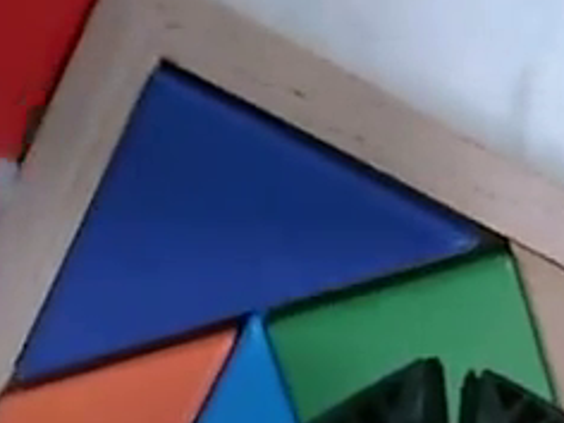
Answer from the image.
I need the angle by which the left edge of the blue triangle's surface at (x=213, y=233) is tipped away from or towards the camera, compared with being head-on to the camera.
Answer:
Away from the camera by 14 degrees
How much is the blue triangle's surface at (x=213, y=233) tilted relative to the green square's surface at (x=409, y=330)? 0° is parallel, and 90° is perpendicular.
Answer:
1 degree
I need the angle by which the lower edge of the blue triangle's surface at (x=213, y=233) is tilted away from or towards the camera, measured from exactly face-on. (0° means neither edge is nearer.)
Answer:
Away from the camera by 15 degrees
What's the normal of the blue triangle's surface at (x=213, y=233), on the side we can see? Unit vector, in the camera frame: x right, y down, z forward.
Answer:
x=-0.17, y=0.24, z=-0.96
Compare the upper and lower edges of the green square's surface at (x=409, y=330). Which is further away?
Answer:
The lower edge
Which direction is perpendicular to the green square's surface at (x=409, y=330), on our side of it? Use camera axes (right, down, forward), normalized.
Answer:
x=-0.17, y=0.22, z=-0.96
